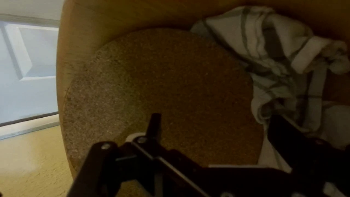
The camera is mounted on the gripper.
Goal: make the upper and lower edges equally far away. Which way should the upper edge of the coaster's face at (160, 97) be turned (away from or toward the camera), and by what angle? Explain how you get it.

Normal (right, down, forward): (0.12, 0.11, -0.99)
Result: turn it away from the camera by 6°

